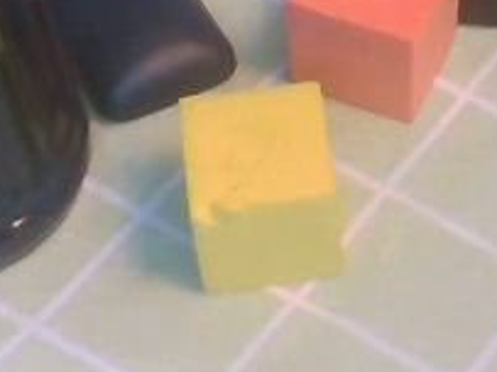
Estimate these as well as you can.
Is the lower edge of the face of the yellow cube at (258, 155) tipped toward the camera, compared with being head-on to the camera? Yep
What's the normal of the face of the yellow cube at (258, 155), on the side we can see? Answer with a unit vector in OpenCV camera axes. x=-0.09, y=-0.55, z=-0.83
